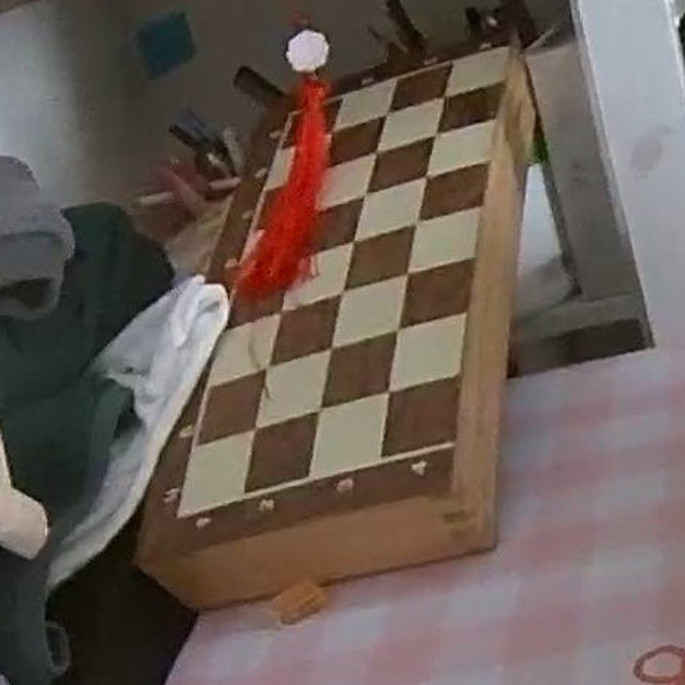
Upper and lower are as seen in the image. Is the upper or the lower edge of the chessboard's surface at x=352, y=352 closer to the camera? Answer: Lower.
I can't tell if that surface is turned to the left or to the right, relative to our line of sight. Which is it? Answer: Left.
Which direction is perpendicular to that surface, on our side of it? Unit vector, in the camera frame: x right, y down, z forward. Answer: (-0.45, -0.62, -0.64)
